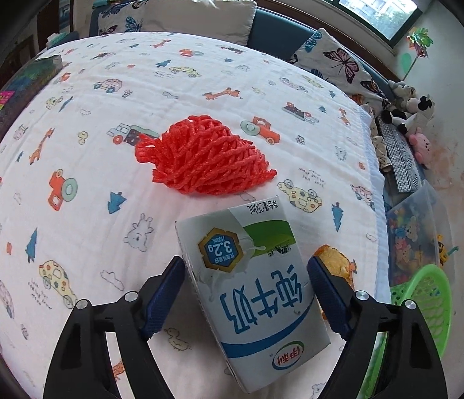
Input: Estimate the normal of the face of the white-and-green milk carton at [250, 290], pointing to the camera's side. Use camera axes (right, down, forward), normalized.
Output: [0.24, -0.38, -0.89]
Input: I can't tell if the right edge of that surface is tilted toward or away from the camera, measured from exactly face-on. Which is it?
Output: away
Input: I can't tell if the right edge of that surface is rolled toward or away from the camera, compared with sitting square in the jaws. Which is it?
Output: away
